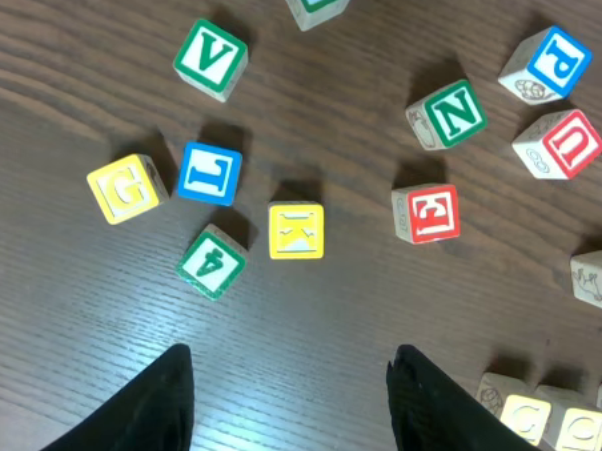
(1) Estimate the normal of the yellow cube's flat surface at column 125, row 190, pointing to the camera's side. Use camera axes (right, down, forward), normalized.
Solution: (0.11, 0.16, -0.98)
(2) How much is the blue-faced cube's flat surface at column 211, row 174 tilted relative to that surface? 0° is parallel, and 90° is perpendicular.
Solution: 2°
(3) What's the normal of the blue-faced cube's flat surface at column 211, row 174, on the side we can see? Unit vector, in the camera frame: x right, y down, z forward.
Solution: (0.11, 0.12, -0.99)
